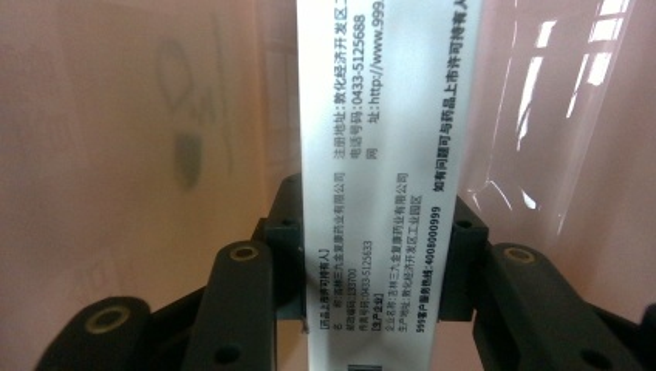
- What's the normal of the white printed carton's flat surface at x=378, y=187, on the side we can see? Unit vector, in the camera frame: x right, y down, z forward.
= (-0.04, 0.37, -0.93)
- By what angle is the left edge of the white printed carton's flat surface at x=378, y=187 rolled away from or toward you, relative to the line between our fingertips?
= 3 degrees away from me.
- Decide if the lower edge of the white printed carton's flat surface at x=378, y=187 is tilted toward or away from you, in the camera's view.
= Away from me.
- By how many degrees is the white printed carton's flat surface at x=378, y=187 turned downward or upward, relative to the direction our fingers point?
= 4 degrees downward.
